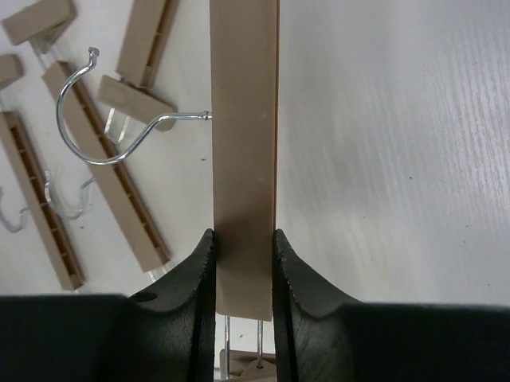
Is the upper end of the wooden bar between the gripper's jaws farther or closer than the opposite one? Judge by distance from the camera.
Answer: Closer.
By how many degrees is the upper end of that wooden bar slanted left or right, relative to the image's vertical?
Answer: 0°.
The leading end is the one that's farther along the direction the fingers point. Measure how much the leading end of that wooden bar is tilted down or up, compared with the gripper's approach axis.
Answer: 56° up.
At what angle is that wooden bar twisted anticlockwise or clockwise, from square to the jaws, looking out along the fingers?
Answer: 0°.
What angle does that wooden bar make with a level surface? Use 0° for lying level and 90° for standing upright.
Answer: 0°.
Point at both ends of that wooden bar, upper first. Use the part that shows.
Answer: (245, 0) and (244, 320)
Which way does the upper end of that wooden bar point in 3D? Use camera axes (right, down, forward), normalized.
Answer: (0.01, -0.96, -0.27)
